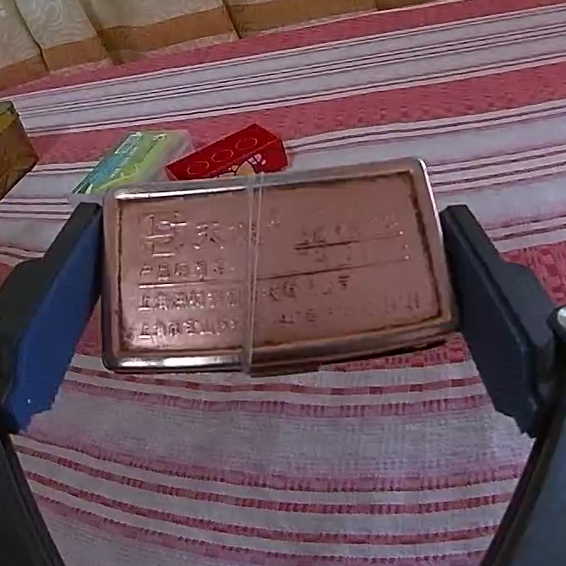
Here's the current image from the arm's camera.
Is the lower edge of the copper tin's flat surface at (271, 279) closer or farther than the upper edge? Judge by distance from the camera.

Closer

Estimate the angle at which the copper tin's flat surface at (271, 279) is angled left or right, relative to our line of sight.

Left by 3 degrees

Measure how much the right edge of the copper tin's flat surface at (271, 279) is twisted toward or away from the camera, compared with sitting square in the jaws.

Toward by 4 degrees

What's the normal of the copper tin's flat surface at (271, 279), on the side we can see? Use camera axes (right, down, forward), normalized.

[-0.04, -0.27, -0.96]

